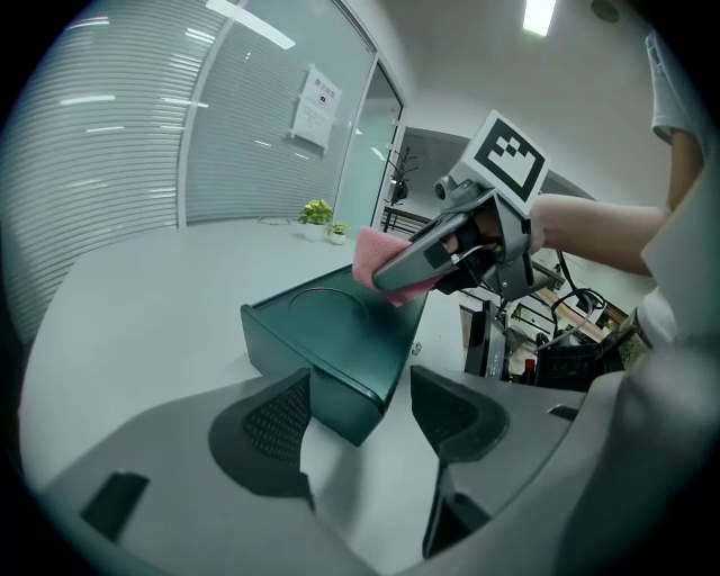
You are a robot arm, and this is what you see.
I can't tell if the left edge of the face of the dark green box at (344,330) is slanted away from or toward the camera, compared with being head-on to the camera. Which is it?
toward
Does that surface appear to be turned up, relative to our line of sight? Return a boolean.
true
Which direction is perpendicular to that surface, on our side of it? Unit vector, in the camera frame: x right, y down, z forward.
x=0.22, y=-0.86, z=-0.45
